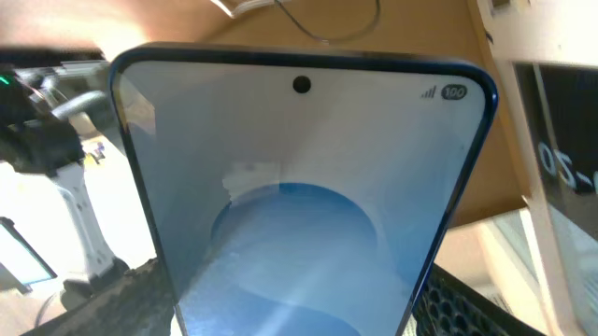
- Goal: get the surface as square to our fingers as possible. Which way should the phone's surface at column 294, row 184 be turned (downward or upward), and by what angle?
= turn it upward by 4 deg
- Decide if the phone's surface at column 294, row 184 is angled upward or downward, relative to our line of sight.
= downward
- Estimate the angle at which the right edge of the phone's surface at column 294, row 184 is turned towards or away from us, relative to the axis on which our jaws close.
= towards us by 2 deg
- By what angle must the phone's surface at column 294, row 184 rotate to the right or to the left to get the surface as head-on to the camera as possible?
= turn it to the right by 3 deg
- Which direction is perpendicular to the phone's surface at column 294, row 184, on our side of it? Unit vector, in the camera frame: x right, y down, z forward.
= x=-0.03, y=0.51, z=-0.86
